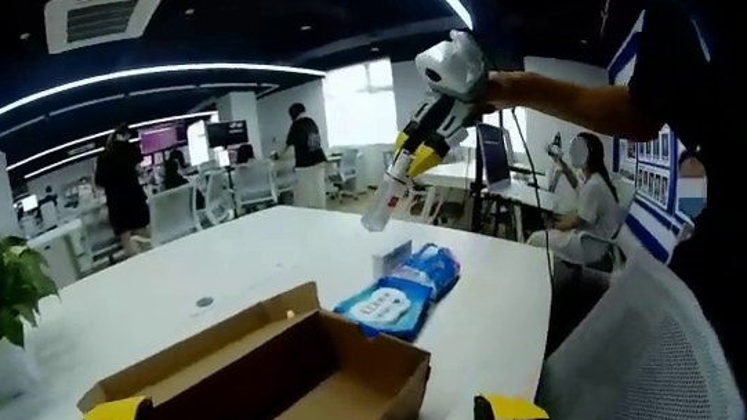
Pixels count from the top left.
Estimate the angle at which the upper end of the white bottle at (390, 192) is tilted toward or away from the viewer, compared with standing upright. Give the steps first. Ends: upper (407, 153); lower (371, 231)
Axis, lower to upper (right, down, forward): [0.41, -0.88, -0.24]
Up: [-0.03, -0.97, -0.24]
Result: 0 degrees
